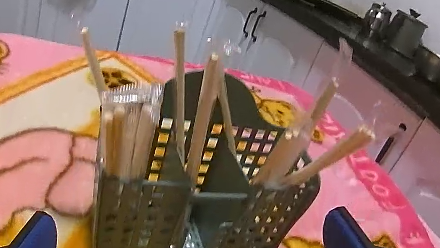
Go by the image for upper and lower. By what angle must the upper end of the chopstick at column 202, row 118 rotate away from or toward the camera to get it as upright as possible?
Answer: turn it away from the camera by 7°
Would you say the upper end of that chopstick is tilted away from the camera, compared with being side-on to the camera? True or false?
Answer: false
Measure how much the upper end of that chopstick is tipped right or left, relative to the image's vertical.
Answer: right by 11°
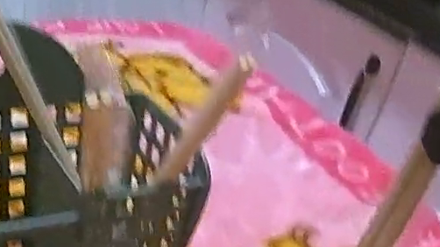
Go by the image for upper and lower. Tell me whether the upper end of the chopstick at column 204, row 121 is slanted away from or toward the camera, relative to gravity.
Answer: toward the camera
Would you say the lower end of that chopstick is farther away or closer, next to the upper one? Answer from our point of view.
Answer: farther away
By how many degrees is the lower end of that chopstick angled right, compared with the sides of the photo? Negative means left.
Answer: -35
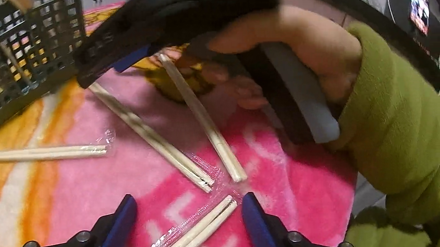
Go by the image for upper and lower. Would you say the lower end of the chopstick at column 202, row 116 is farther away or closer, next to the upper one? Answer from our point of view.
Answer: closer
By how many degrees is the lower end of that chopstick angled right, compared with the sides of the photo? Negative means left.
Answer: 32
